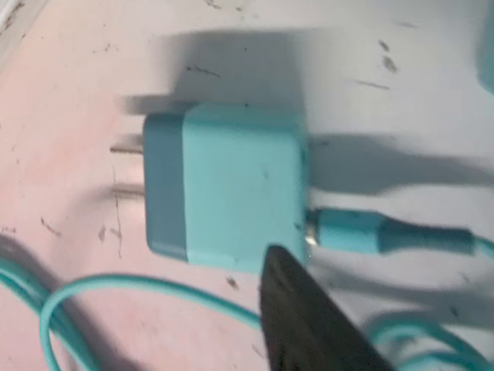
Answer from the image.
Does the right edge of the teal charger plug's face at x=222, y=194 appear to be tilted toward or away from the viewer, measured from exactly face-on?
toward
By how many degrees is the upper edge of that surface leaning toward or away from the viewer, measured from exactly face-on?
toward by 17°
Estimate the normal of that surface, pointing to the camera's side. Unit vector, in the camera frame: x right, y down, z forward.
(-0.19, 0.28, -0.94)
